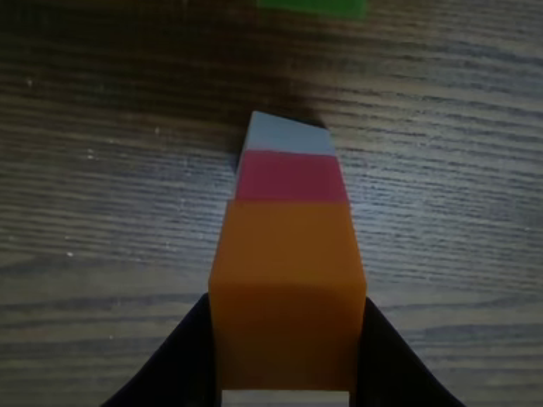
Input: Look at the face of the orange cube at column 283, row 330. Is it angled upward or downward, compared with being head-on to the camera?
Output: downward
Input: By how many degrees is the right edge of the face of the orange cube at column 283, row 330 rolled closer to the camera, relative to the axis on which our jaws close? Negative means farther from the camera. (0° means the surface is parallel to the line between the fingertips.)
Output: -4
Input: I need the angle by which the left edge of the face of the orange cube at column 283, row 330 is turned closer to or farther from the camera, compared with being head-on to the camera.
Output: 0°
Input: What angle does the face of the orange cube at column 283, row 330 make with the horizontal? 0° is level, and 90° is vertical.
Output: 6°
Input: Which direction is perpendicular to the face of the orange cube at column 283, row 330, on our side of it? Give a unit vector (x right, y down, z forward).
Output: [-0.02, 0.39, -0.92]
